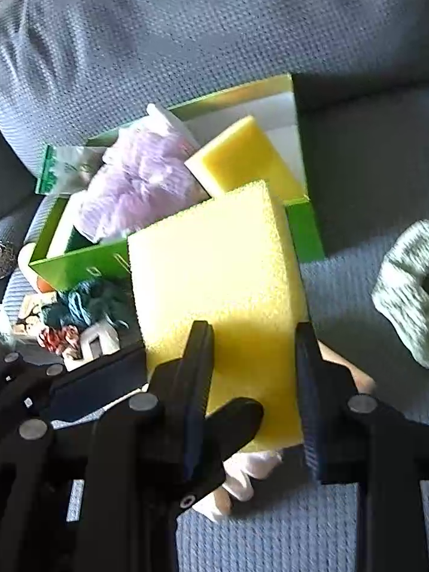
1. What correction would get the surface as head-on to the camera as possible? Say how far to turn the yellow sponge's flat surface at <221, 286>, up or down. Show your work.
Normal (right, down, forward): (-0.47, -0.11, -0.88)
Result: turn it down by 7 degrees
